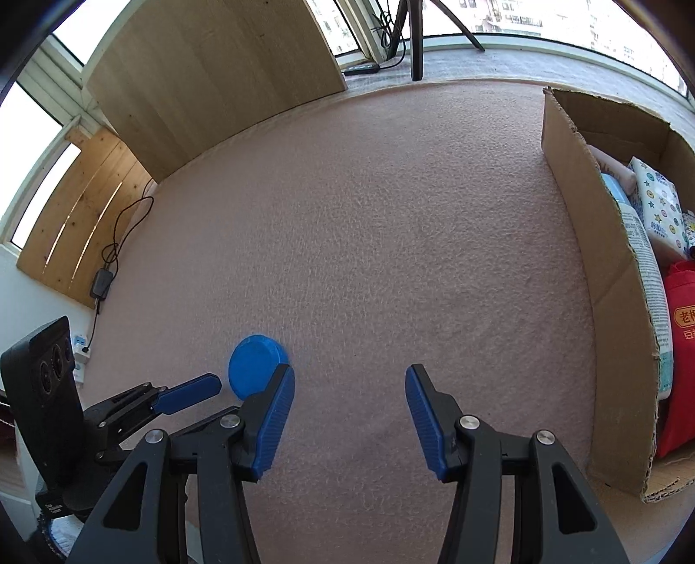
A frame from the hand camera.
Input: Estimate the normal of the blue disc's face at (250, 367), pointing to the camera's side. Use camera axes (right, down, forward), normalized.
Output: (-0.35, -0.38, -0.86)
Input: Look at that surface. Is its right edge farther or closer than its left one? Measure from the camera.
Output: Closer
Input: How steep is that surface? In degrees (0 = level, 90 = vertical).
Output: 3 deg
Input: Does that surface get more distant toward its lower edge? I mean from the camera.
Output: No
